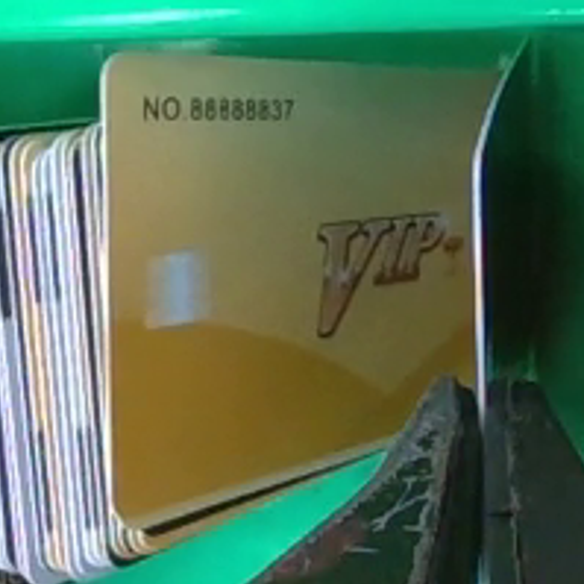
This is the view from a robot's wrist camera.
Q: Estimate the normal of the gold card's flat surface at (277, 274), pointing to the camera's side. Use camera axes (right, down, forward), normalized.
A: (0.72, 0.20, -0.66)
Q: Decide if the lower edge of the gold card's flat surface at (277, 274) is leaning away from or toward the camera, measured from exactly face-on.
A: Away from the camera.
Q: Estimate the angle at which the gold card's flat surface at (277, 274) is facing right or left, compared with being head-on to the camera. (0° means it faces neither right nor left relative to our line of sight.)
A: Right by 47°.
